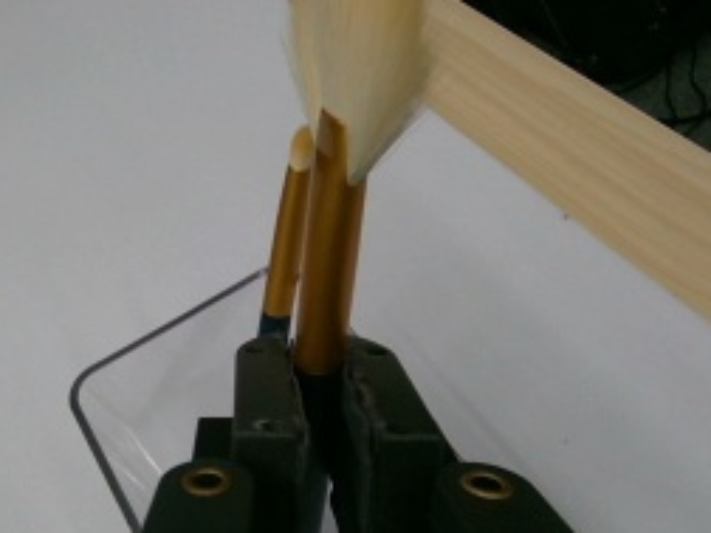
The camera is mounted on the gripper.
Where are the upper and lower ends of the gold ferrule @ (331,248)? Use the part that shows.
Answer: (341,114) and (321,374)
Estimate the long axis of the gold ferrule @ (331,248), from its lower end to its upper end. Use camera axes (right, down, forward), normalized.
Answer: [0.08, -0.97, -0.22]
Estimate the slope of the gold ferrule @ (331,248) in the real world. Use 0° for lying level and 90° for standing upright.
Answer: 50°
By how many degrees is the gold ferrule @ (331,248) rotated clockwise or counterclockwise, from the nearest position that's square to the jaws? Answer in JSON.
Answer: {"direction": "clockwise", "degrees": 1}
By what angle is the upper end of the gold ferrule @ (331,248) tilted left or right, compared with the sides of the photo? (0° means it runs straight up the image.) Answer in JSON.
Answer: {"direction": "right", "degrees": 4}
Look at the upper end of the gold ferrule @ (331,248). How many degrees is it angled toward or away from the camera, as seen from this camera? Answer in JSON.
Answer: {"direction": "toward", "degrees": 12}
